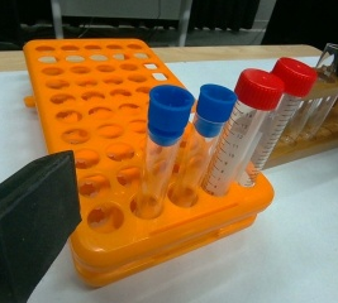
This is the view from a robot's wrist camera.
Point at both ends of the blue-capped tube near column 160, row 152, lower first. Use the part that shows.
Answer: column 145, row 218 and column 176, row 86
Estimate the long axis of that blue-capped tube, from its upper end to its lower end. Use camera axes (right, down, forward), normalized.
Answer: (-0.17, 0.66, 0.73)
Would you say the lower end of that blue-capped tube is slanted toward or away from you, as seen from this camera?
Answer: Away from me.
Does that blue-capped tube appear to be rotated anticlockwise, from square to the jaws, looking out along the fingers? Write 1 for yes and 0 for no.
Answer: 0
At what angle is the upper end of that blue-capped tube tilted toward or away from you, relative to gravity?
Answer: 5 deg toward me.
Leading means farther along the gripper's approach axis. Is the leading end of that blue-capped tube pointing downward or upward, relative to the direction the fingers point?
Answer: Downward.
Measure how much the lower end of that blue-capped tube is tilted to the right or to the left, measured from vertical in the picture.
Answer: 13 deg to the left.
